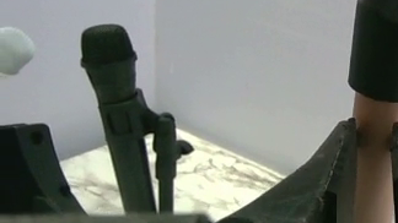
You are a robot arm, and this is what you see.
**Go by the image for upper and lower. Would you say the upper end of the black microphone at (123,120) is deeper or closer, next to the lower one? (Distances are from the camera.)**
Closer

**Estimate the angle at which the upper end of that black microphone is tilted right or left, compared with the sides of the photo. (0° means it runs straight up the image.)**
Left by 11°

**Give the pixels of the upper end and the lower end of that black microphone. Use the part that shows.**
(104,24) and (142,215)

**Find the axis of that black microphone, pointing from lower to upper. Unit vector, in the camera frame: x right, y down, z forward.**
(-0.12, -0.90, -0.42)

